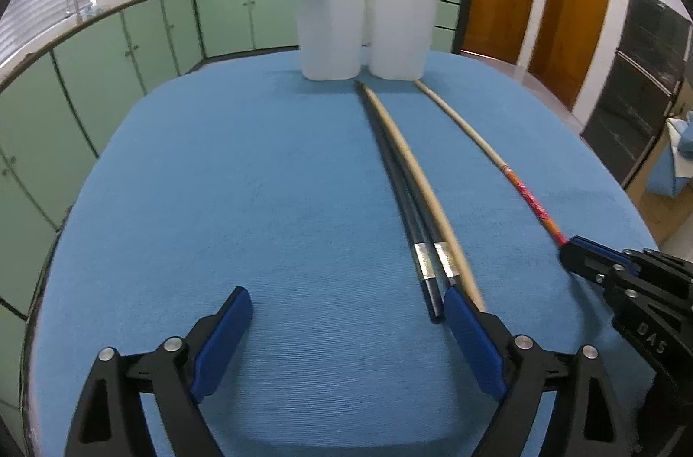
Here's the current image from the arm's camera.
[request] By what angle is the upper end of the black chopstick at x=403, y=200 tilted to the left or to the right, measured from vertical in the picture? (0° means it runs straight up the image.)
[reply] To the left by 19°
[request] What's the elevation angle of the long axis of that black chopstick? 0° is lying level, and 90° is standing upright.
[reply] 0°
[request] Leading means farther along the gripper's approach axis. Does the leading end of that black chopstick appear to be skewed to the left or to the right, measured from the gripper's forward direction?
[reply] To the left
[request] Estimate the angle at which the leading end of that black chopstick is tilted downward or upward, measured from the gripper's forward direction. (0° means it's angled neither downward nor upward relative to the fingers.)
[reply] Upward by 37°
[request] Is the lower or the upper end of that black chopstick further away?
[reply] The upper end
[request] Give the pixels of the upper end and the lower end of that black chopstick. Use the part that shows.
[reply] x=357, y=81 and x=440, y=321
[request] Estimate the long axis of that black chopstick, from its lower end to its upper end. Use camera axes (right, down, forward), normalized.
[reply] x=-0.13, y=-0.82, z=0.56
